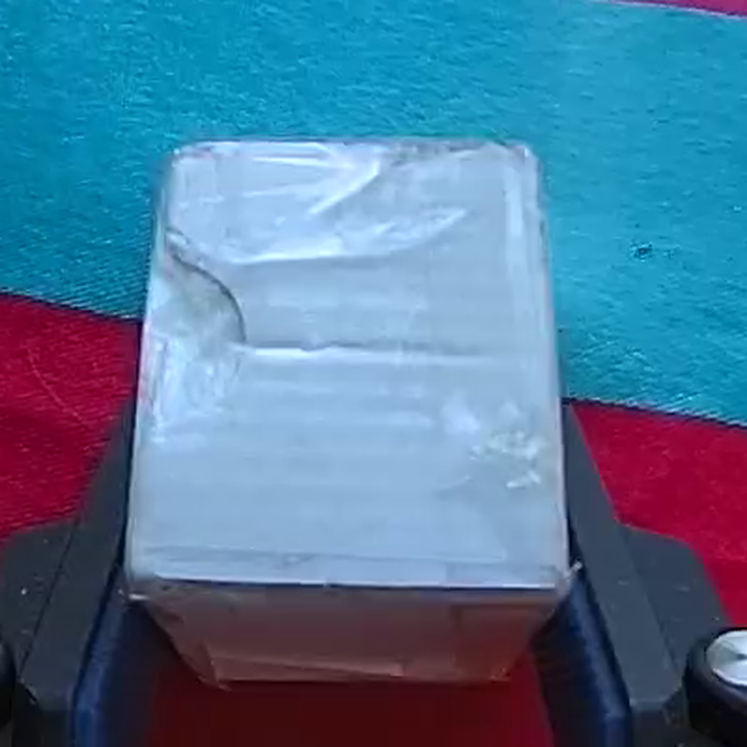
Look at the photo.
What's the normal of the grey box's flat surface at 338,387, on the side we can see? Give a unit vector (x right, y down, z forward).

(0.02, -0.36, -0.93)

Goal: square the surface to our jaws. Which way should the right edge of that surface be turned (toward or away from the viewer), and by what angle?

Turn it 1 deg away from the viewer.

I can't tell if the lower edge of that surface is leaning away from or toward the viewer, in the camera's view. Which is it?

Toward the viewer.

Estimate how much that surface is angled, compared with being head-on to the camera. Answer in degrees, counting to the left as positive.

0

